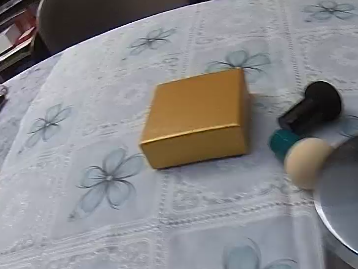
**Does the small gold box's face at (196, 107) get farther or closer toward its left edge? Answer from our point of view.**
farther

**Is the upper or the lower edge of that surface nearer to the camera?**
the lower edge

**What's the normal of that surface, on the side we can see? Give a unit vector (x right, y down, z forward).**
x=-0.32, y=-0.70, z=-0.64

